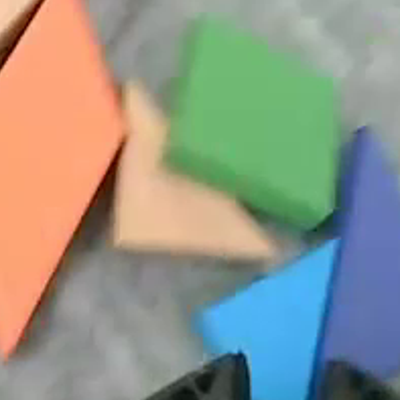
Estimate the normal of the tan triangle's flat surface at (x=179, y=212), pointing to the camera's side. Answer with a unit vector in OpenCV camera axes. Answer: x=0.24, y=-0.26, z=-0.94
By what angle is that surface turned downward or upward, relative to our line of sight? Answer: 15 deg up
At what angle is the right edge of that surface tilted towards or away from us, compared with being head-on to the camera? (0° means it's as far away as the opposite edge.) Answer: 13 deg away
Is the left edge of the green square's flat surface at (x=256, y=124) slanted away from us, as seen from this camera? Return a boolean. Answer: False
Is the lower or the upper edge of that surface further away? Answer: Upper
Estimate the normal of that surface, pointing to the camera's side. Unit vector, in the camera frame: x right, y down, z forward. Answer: x=0.40, y=-0.40, z=-0.83
